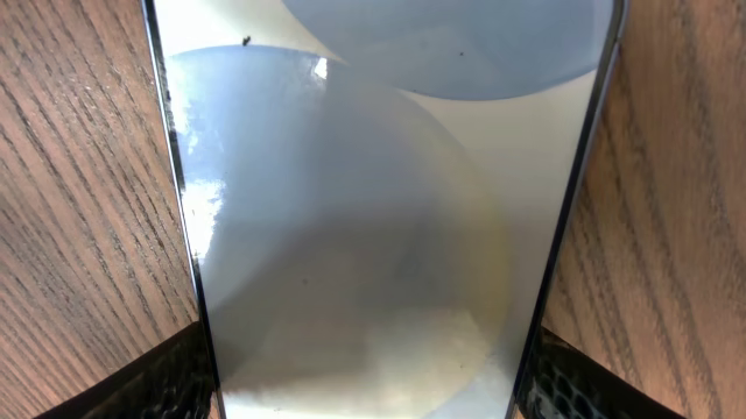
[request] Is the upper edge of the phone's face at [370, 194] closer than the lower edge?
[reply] yes
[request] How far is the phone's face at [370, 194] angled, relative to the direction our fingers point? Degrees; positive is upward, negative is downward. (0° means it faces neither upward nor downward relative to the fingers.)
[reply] 4
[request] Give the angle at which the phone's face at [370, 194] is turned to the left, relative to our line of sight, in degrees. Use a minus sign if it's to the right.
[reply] 2
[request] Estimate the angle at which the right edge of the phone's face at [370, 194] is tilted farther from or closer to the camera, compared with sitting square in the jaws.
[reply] 1 deg closer
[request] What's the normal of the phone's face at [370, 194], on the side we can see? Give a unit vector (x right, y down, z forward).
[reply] (-0.02, 0.37, -0.93)
